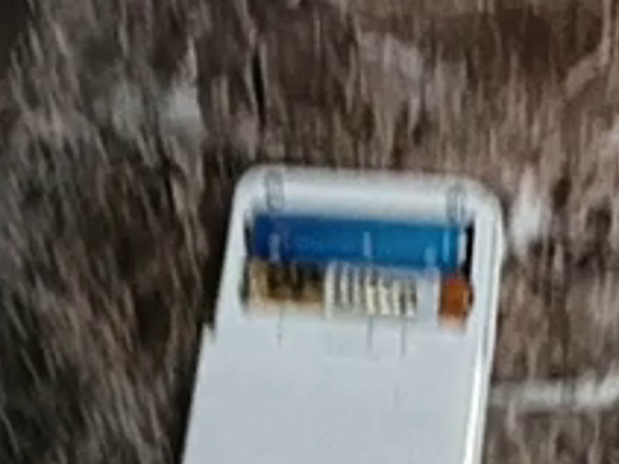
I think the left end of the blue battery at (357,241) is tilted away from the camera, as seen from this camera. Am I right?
yes

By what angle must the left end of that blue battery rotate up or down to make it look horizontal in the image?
turn it 4° down

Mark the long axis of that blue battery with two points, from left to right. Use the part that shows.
(248,234) and (466,249)

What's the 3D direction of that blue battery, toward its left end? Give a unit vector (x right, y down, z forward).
x=-0.98, y=-0.06, z=0.21

